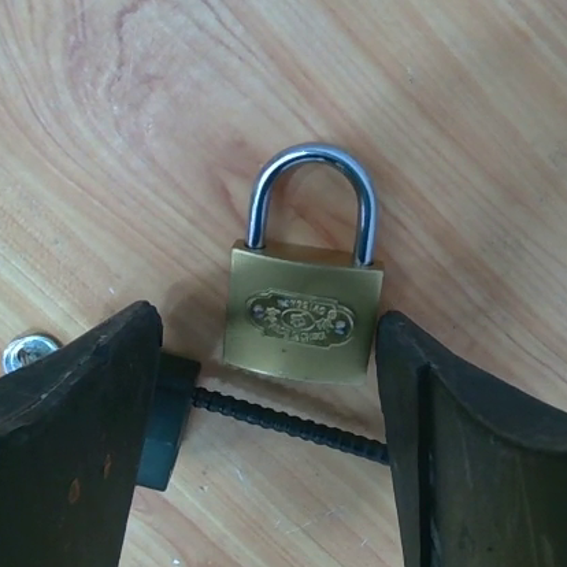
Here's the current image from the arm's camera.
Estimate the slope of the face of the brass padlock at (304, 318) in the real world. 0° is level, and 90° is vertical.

1°

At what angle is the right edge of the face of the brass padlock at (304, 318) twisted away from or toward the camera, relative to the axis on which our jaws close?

7° toward

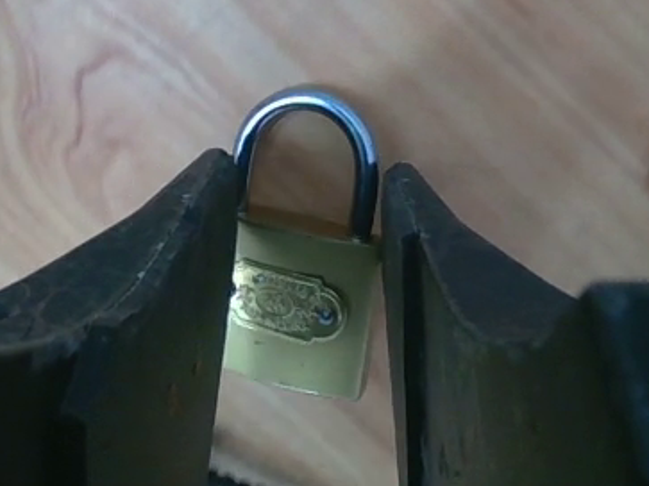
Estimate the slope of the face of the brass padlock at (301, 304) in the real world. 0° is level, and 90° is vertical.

2°

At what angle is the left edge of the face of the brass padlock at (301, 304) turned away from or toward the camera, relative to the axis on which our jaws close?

4° away

